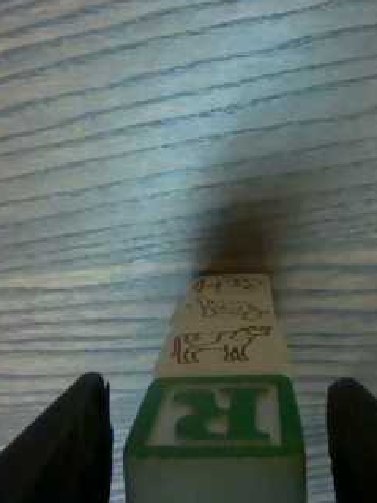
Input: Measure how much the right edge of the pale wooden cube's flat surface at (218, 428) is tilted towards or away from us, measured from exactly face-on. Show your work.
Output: Normal (right, down, forward): [-0.04, -0.98, -0.21]
Result: 4 degrees towards us
